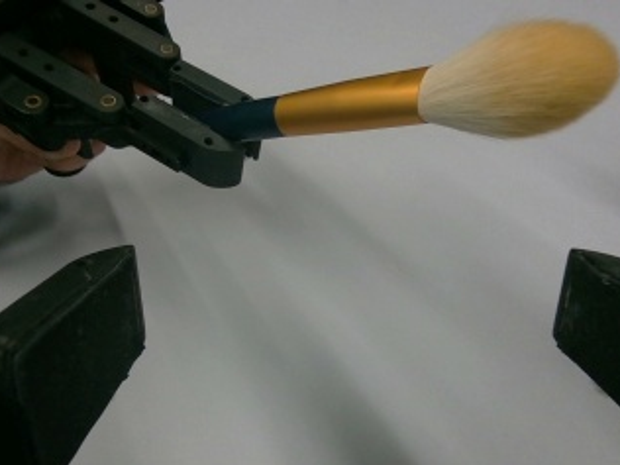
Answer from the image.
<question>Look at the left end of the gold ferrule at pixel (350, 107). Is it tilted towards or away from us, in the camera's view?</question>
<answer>Away.</answer>
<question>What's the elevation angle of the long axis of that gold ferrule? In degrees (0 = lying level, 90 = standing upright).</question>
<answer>15°.</answer>
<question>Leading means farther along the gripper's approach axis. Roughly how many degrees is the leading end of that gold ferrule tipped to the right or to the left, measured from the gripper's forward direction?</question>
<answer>Left by 53°.</answer>
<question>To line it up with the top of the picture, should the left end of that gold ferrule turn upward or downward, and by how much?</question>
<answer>Turn it up by 7°.</answer>
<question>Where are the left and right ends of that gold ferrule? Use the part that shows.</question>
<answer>(276, 116) and (428, 97)</answer>
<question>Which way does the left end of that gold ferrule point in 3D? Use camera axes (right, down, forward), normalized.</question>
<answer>(-0.80, -0.07, 0.60)</answer>
